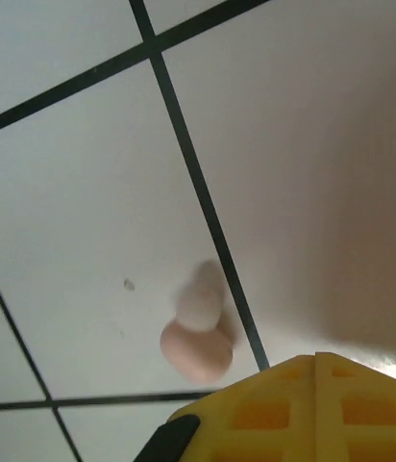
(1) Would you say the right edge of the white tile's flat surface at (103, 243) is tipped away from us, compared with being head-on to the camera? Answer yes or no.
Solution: No
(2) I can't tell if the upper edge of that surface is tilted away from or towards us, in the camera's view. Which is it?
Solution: Towards us
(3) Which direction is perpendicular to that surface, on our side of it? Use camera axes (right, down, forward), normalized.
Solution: x=-0.54, y=0.27, z=-0.80
